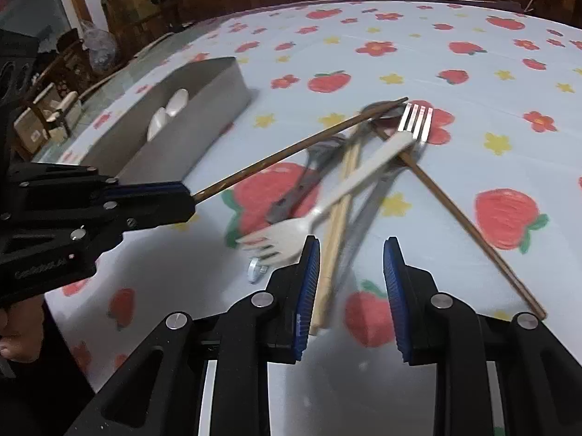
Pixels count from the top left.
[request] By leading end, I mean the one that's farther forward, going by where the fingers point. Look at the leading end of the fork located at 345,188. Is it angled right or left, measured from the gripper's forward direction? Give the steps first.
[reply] Ends: right 434,110; left 255,265
Axis, left to right (right, down, forward): [0.76, -0.64, 0.10]
Fingers: [0.20, -0.39, 0.90]
Result: right
